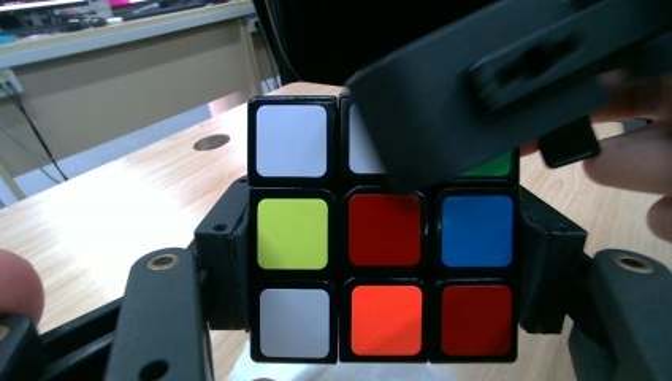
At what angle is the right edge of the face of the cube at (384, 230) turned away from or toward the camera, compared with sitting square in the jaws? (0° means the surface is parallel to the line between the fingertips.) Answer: Toward the camera by 3°
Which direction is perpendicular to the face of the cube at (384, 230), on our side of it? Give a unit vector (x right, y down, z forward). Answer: x=-0.06, y=0.06, z=-1.00
